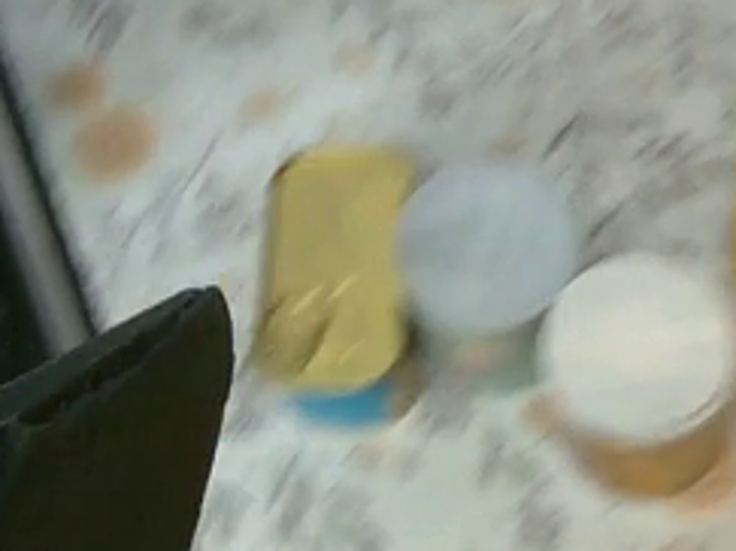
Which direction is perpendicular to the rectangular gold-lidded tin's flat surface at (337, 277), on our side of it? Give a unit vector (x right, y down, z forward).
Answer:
x=-0.20, y=-0.42, z=-0.88
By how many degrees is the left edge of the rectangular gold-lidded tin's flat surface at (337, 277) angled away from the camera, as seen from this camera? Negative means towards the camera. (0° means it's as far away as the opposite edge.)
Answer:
14
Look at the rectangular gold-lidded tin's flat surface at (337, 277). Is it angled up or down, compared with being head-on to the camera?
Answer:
up
